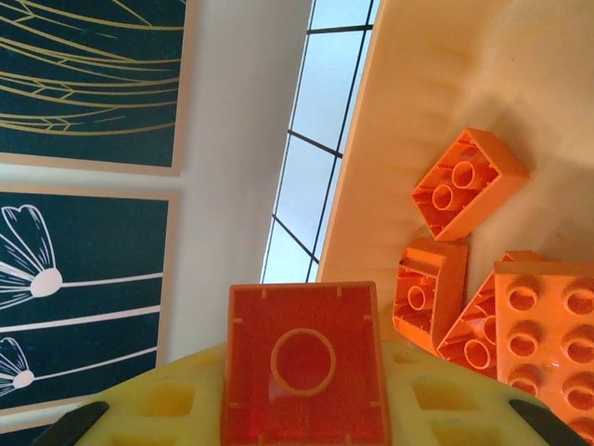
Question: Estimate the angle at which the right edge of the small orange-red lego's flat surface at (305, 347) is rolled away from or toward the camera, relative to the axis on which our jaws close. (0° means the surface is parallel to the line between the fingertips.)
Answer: toward the camera by 2°

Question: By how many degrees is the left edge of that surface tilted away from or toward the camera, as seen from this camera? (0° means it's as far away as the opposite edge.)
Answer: away from the camera by 1°

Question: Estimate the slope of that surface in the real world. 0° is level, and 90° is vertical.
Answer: 62°

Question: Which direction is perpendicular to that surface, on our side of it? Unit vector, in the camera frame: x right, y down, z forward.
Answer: [-0.05, -0.36, -0.93]

